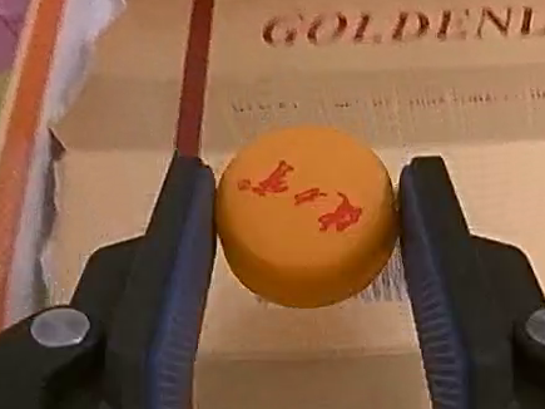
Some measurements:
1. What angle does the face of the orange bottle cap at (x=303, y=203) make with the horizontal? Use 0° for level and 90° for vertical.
1°
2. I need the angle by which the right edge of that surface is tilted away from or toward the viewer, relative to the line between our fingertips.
toward by 3°
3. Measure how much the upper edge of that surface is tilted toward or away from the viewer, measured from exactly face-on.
away by 29°
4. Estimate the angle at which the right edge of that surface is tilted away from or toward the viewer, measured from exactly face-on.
toward by 3°
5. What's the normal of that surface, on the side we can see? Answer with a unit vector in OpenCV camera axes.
(-0.08, -0.48, -0.87)
